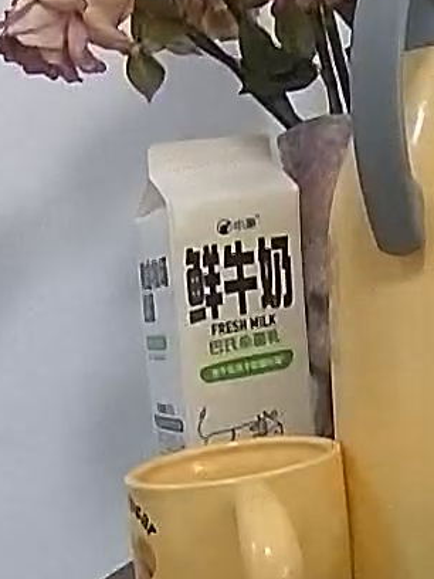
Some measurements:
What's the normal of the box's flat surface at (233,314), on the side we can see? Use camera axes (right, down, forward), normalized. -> [0.29, -0.05, -0.96]
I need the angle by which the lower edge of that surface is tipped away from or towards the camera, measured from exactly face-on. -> towards by 2 deg
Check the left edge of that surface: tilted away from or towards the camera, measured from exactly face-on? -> towards
